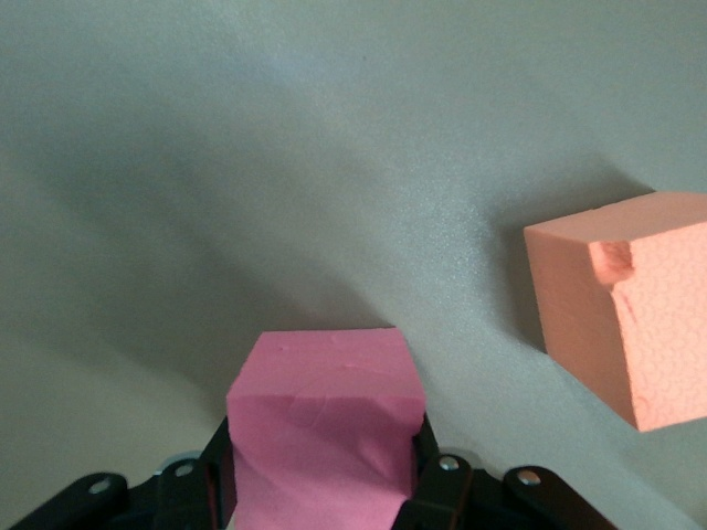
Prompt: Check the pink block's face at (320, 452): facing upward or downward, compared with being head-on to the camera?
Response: downward

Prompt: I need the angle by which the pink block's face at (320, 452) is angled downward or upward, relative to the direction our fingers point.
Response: downward by 3°

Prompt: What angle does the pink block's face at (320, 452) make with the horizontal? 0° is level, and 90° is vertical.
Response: 1°

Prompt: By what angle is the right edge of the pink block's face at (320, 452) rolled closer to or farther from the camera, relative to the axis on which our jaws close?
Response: 0°

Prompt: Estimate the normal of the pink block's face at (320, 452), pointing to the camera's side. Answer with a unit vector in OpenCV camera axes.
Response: (0.01, 0.17, -0.99)

